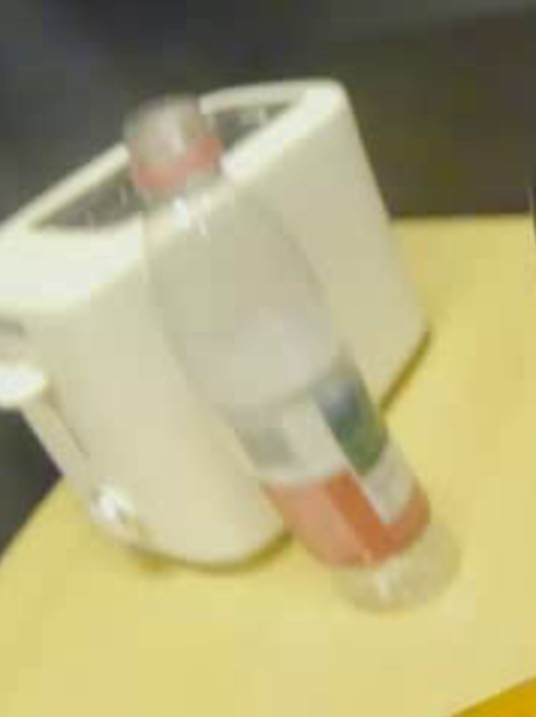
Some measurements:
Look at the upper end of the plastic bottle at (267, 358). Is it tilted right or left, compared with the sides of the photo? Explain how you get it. Ends: upper (152, 101); lower (427, 597)
Result: left
